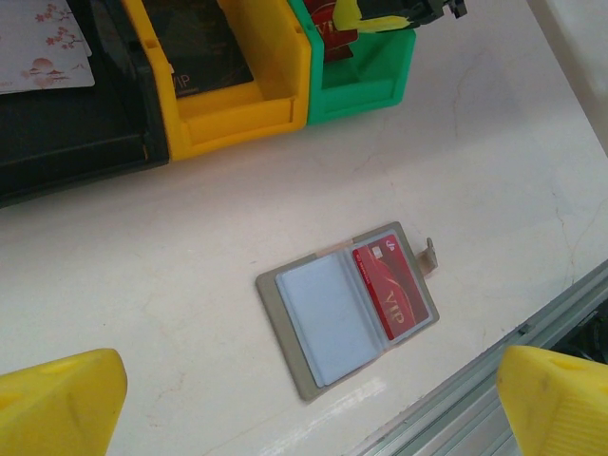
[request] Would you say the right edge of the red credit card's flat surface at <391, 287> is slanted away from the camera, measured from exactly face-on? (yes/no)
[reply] yes
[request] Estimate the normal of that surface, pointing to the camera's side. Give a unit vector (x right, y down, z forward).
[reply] [0.44, -0.28, -0.86]
